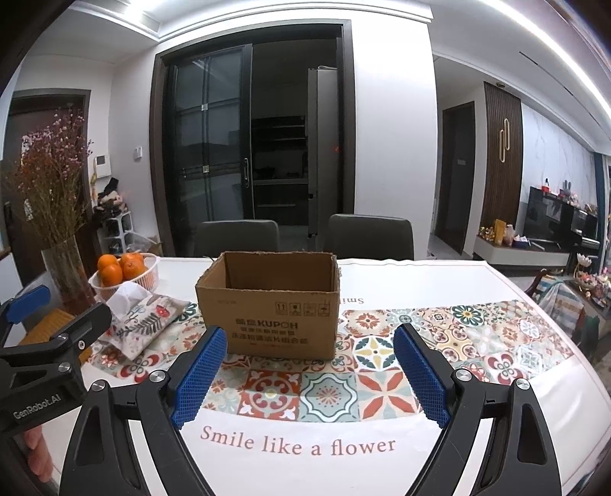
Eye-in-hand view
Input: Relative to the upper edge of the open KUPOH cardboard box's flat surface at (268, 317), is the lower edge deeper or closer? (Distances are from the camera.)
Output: Deeper
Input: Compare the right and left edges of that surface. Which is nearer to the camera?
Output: The right edge
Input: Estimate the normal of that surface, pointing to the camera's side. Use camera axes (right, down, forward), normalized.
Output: [-0.08, 0.38, -0.92]
